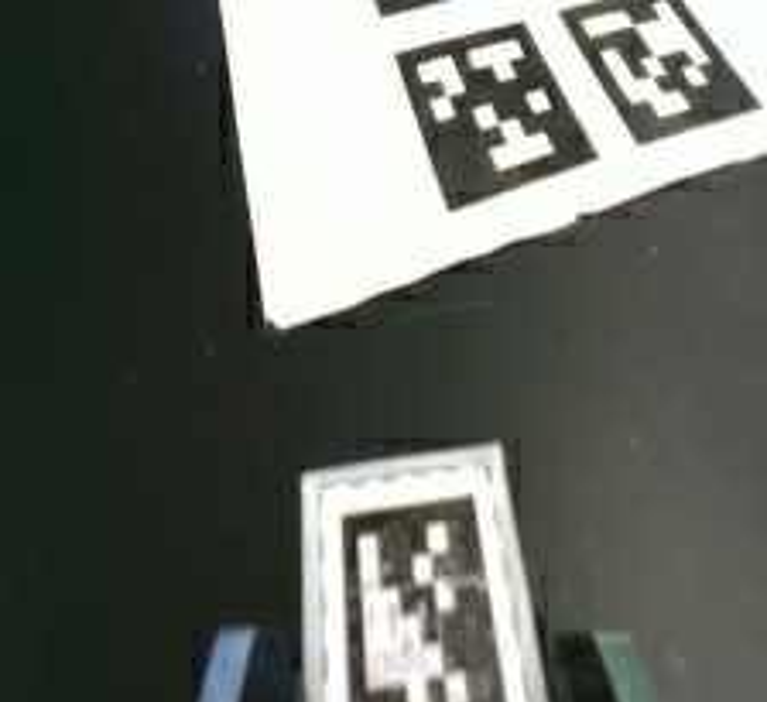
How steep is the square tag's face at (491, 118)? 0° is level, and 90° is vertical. 0 degrees
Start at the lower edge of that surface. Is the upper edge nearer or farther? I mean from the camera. farther
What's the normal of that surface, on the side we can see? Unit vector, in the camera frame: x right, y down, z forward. [0.01, -0.68, -0.73]
